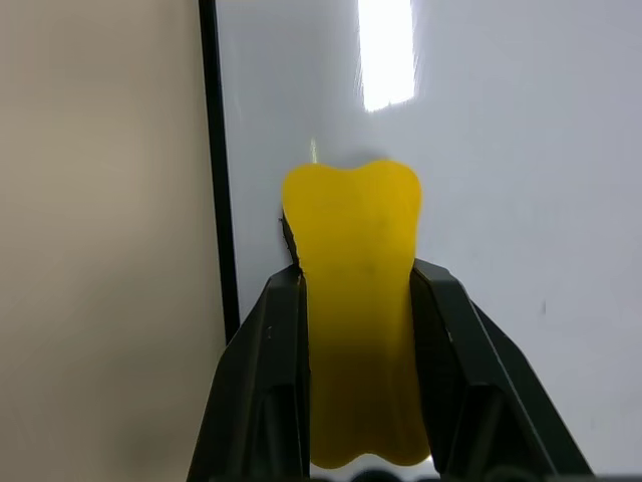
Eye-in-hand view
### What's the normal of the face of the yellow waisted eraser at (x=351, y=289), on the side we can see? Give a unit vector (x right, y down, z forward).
[0.02, -0.10, -0.99]

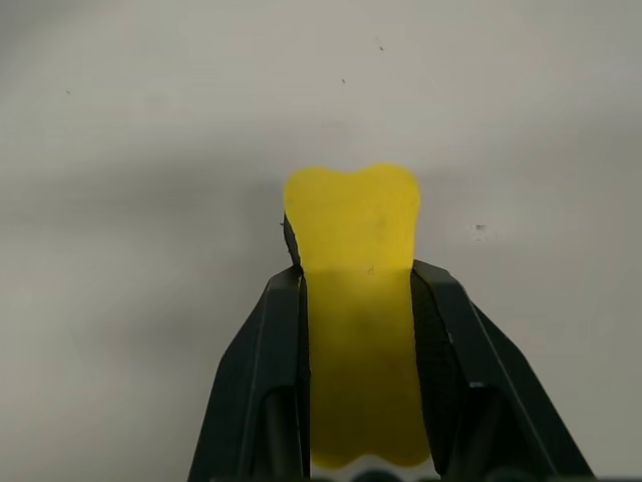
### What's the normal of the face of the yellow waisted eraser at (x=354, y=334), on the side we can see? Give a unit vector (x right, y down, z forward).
[-0.03, -0.27, -0.96]

